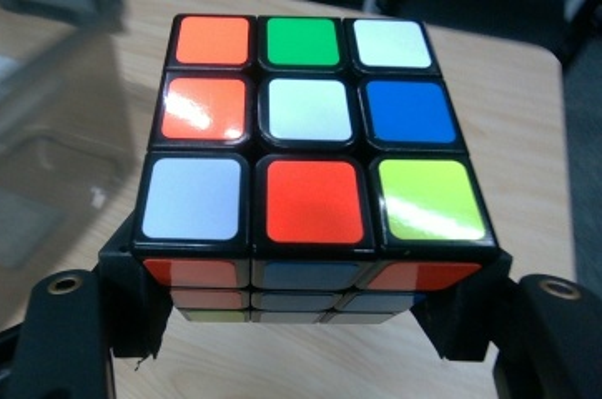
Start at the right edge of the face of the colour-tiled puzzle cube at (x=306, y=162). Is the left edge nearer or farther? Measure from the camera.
nearer
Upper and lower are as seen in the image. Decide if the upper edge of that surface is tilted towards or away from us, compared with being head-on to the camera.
away from us
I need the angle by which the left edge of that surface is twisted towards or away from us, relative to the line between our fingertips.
away from us by 1 deg
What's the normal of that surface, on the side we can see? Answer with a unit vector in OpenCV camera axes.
[0.11, -0.44, -0.89]
